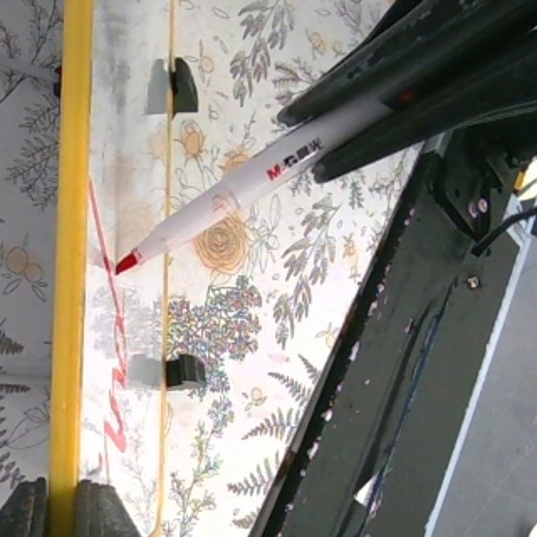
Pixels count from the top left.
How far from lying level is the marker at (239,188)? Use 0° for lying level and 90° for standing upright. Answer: 44 degrees
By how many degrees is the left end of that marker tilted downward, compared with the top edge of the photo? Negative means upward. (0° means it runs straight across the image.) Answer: 33
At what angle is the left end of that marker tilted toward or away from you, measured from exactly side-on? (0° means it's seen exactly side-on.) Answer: 2 degrees toward
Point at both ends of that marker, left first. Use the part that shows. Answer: (114,269) and (382,96)
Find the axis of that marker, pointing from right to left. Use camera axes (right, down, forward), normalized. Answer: [-0.86, 0.51, -0.01]
